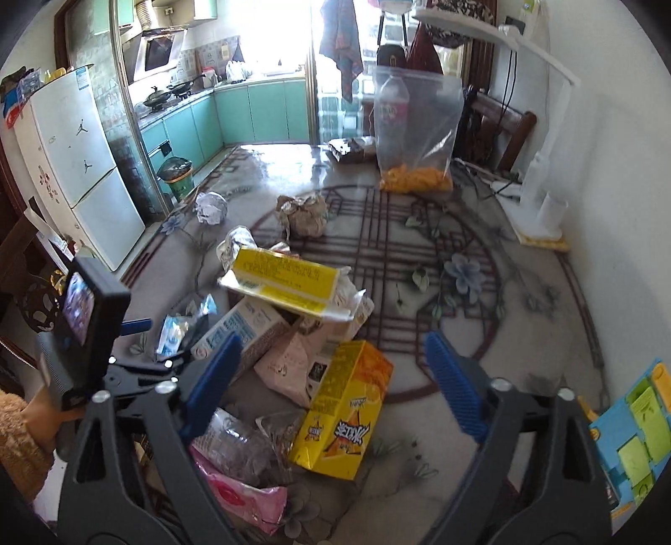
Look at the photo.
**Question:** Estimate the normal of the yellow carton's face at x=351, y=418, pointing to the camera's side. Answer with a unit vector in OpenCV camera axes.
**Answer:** (0.66, -0.25, -0.70)

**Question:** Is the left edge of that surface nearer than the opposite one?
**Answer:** Yes.

